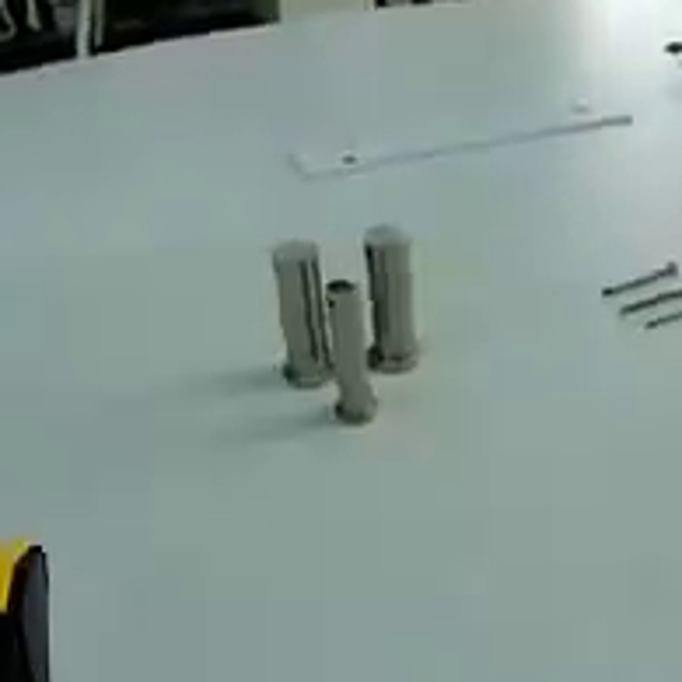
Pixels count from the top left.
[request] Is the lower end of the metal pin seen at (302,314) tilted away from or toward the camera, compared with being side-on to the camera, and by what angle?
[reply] Away from the camera by 32 deg.
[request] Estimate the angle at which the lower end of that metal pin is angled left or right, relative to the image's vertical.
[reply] Right by 6 deg.
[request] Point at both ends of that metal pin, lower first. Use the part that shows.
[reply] (310,387) and (294,242)
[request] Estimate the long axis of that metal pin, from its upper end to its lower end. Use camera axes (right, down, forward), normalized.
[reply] (0.07, 0.83, 0.56)
